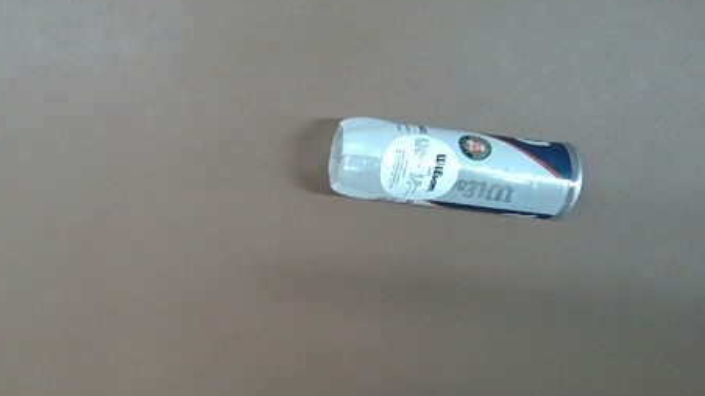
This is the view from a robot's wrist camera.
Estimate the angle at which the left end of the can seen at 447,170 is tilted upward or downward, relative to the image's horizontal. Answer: upward by 7 degrees
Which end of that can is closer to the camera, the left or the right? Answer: the left end
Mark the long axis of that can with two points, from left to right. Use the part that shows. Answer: 330,156 and 581,186
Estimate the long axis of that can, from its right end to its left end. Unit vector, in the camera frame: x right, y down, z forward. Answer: x=-0.97, y=-0.12, z=-0.21
